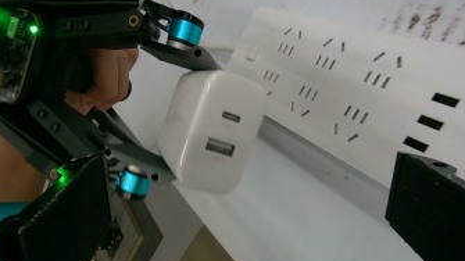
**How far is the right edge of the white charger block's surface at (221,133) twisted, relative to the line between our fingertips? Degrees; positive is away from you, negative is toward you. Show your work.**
Normal (right, down, forward): x=0.36, y=0.22, z=-0.90
Line between the fingertips: x=1.00, y=0.01, z=0.06
Result: 18

